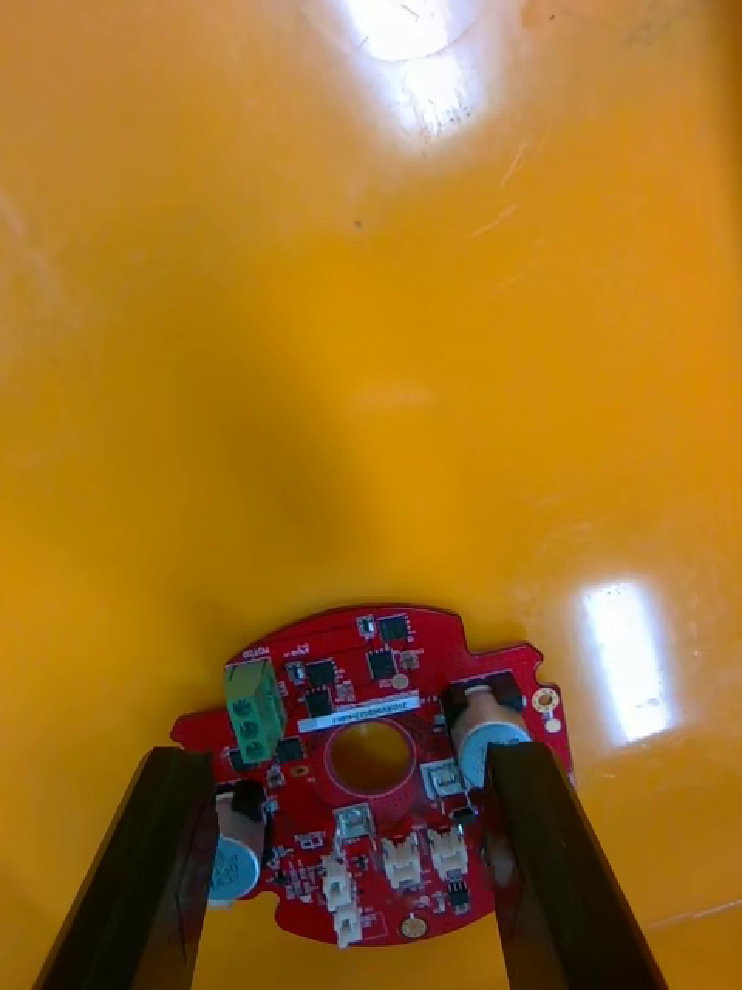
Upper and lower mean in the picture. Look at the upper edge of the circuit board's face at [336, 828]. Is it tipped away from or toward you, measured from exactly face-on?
toward me
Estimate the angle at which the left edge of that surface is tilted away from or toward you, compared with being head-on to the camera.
1 degree toward me
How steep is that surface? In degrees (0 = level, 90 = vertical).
7 degrees
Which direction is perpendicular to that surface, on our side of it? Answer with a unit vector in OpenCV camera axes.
x=0.07, y=0.25, z=-0.97
